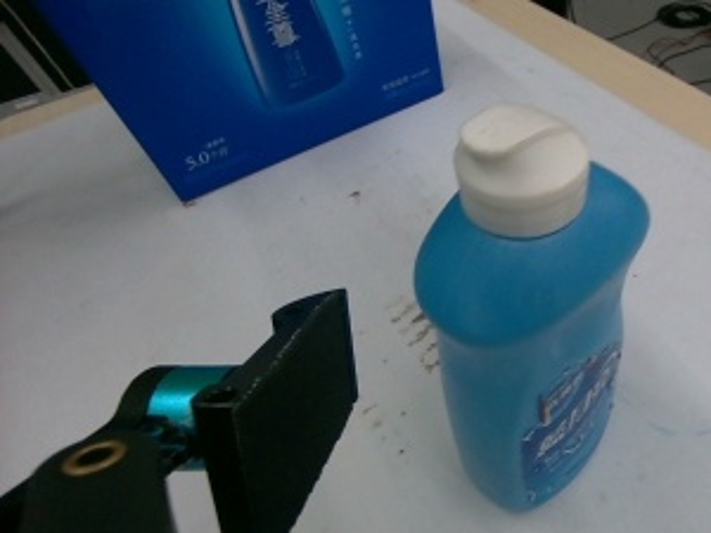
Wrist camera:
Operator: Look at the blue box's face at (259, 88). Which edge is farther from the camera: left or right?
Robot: the right edge
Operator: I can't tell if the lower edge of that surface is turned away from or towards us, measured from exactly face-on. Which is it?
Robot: away from us
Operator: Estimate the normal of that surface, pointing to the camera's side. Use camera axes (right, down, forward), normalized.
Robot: [0.40, 0.61, -0.69]
